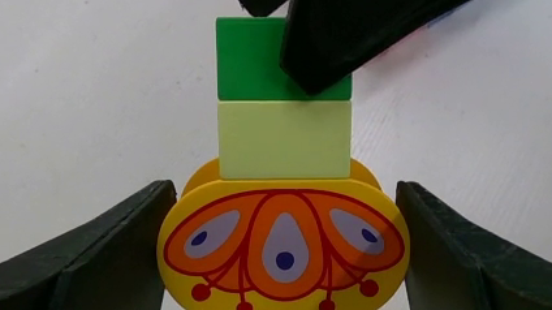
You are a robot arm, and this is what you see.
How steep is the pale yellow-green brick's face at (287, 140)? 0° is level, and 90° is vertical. 38 degrees
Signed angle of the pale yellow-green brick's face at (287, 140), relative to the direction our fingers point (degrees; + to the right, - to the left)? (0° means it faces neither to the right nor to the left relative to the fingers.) 4
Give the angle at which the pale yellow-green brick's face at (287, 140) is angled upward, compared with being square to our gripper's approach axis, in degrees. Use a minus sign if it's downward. 39
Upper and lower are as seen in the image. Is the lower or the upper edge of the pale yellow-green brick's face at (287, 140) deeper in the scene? Lower
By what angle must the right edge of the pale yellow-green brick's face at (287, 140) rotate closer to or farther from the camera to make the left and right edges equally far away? Turn it 1 degree closer to the camera
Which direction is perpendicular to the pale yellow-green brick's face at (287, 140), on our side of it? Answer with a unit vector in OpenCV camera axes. [-0.01, 0.23, -0.97]
